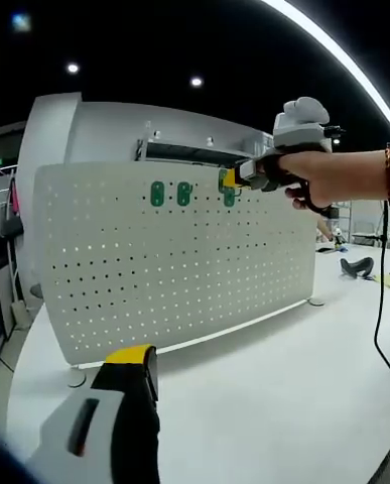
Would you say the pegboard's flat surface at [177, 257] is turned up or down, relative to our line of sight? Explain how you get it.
Normal (right, down, forward): (0.39, 0.12, -0.92)
Result: Down

